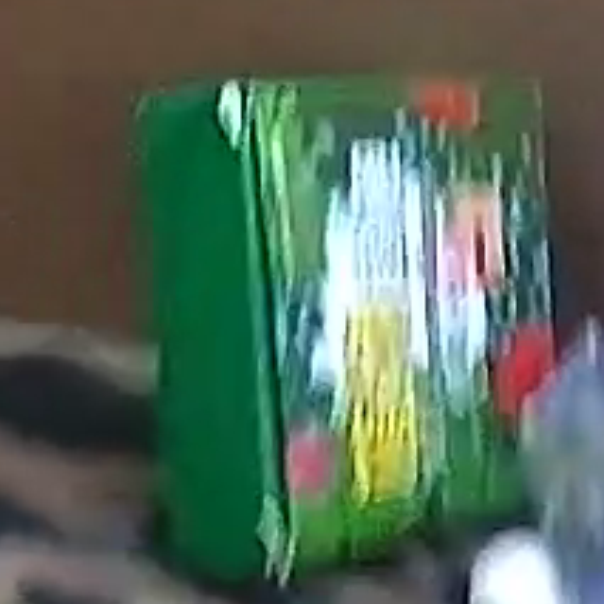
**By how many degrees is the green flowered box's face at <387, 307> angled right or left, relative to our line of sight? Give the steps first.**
Normal (right, down, forward): x=0.73, y=-0.05, z=-0.68
Result: right by 50 degrees

